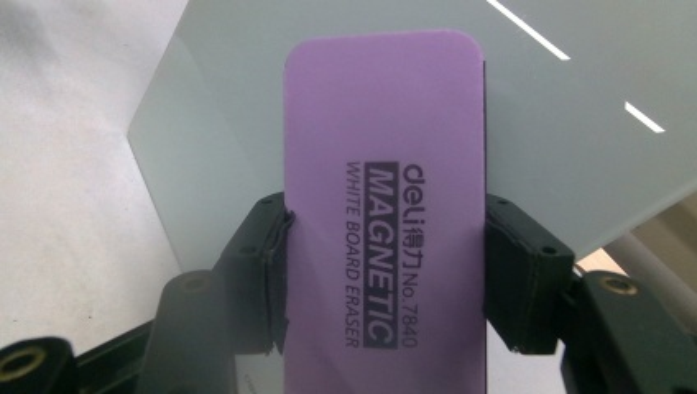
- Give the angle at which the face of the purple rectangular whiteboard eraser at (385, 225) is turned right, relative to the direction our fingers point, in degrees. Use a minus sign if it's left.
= -11
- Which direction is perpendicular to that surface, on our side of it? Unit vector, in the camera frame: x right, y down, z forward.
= x=-0.18, y=-0.01, z=-0.98
